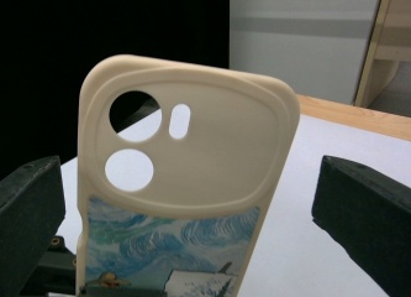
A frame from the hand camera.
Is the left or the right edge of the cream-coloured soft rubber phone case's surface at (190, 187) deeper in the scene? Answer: Right.
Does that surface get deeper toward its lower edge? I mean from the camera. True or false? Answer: True.
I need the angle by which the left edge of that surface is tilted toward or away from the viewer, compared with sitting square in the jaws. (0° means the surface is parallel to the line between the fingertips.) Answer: Toward by 3°.
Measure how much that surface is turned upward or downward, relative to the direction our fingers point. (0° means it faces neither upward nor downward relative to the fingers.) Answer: Down by 4°.
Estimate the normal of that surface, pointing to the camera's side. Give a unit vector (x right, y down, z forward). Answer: (0.20, 0.38, -0.90)
